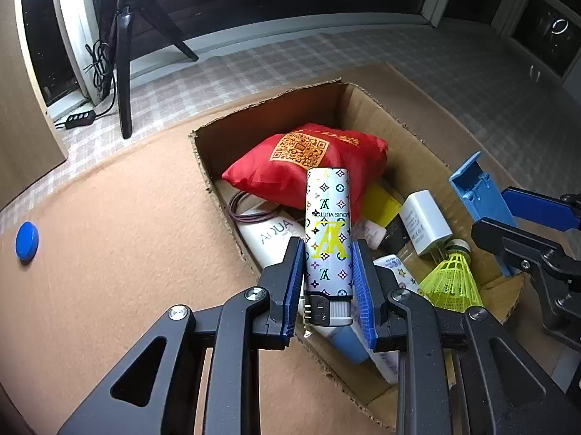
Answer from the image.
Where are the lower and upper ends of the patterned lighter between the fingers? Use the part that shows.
(330, 326) and (326, 168)

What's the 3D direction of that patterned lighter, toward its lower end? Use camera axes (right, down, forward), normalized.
x=-0.03, y=0.96, z=-0.28

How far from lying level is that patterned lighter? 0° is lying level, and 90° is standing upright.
10°

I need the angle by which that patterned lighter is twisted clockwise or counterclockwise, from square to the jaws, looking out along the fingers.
2° CCW

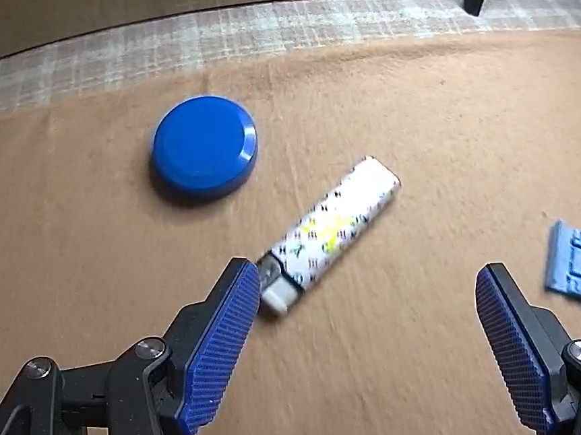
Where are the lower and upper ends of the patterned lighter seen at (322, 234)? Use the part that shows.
(259, 302) and (384, 166)

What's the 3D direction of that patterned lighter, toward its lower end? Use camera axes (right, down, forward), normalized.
x=-0.67, y=0.69, z=-0.27

